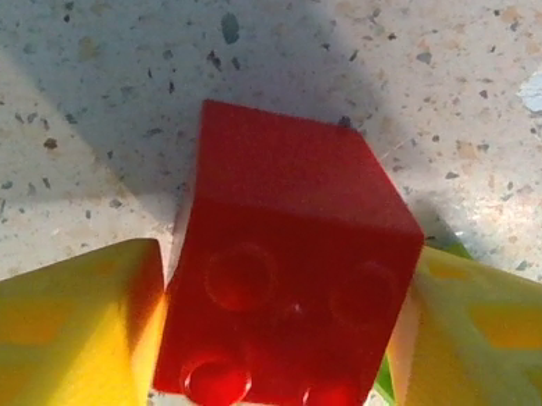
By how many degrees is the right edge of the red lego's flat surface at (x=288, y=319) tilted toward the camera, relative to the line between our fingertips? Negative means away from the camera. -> -4
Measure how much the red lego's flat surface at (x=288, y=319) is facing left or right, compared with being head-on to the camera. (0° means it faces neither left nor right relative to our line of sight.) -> right by 7 degrees
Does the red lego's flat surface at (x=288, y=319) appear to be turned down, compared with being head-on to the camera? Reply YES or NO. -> YES
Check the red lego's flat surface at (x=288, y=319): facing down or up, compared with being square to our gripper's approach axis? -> up
